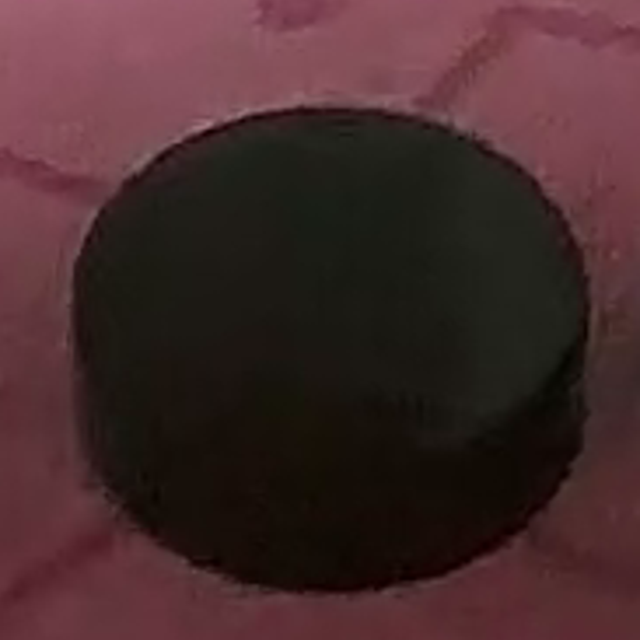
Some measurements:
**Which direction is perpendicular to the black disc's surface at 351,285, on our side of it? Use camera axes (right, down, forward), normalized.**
[-0.02, -0.52, -0.86]

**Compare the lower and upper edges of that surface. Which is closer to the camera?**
Lower.

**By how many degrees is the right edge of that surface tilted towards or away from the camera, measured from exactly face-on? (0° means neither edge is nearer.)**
Towards by 1 degree.

